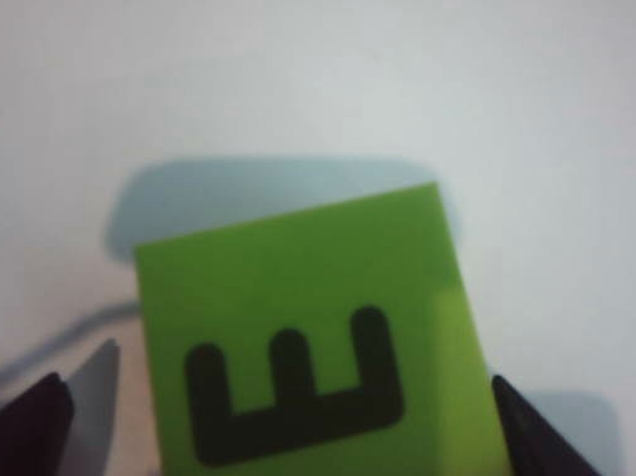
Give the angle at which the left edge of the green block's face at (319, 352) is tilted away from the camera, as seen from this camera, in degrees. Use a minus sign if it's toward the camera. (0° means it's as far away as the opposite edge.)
-2
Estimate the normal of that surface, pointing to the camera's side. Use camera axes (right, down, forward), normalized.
x=0.03, y=-0.15, z=-0.99
